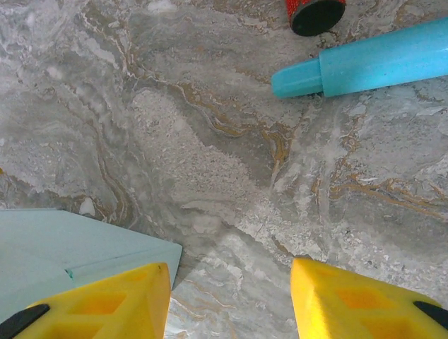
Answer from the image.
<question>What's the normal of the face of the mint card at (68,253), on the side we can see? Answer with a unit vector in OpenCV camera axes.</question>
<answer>x=0.14, y=-0.99, z=0.03</answer>
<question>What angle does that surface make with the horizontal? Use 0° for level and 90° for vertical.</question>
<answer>85°</answer>
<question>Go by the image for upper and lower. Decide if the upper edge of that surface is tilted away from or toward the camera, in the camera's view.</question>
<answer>away</answer>
